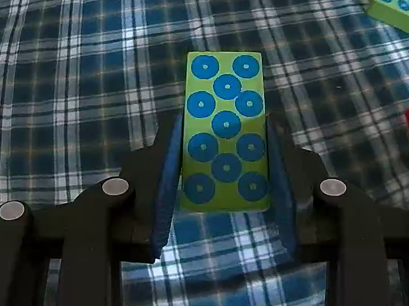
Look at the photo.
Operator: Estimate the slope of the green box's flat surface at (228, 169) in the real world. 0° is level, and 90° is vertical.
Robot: 14°
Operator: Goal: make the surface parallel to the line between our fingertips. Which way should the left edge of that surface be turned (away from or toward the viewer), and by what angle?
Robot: turn it 1° away from the viewer
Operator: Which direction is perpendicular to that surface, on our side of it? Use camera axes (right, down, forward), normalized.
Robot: x=-0.01, y=-0.07, z=-1.00
